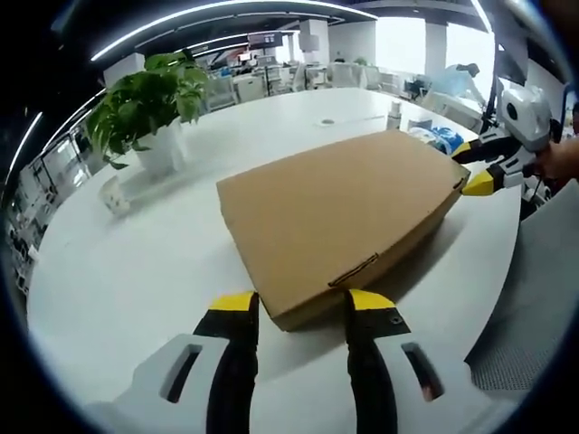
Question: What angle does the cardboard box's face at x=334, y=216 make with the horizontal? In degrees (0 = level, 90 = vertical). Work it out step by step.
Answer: Normal (right, down, forward): x=-0.10, y=-0.67, z=-0.73
Up: x=-0.10, y=-0.68, z=-0.73
Result: 1 degree

